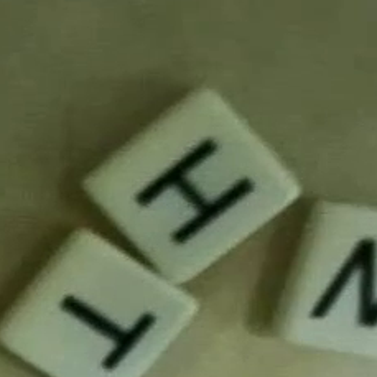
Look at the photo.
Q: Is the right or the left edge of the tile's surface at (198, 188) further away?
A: the right edge
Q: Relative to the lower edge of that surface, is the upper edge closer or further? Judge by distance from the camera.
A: closer
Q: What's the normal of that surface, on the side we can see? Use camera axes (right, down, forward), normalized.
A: [0.31, 0.19, -0.93]
